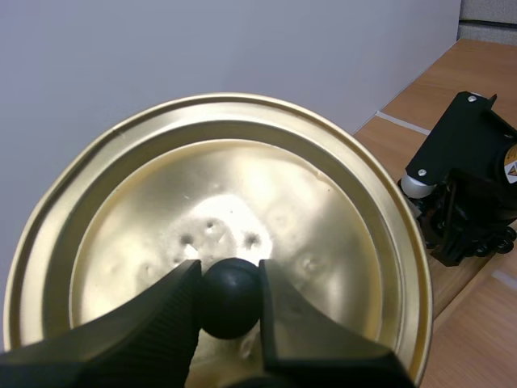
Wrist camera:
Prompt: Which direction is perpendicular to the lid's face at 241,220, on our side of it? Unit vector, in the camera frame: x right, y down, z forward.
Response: (0.00, -0.17, -0.98)

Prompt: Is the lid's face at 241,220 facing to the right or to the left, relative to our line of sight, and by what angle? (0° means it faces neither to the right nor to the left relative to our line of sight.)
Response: 3° left.

